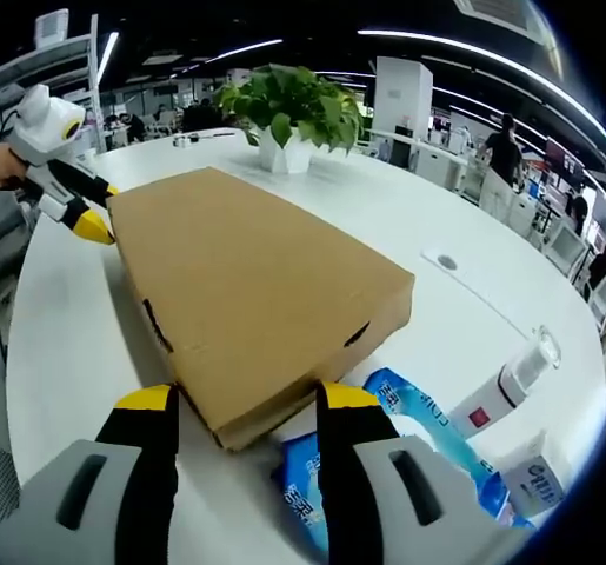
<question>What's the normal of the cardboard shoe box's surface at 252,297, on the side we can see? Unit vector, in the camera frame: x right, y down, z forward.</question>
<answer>x=0.12, y=-0.73, z=-0.67</answer>
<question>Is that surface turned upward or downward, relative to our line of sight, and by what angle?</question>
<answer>up by 44°</answer>
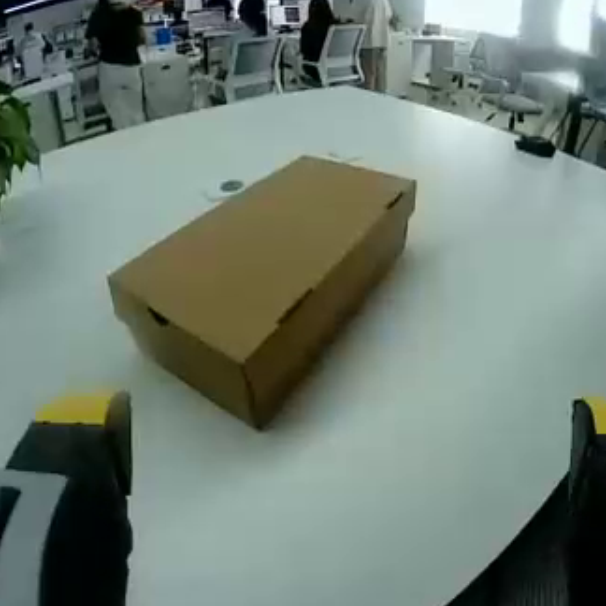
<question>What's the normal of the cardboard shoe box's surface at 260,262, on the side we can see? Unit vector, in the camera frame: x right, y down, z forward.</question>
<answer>x=-0.05, y=-0.73, z=-0.68</answer>
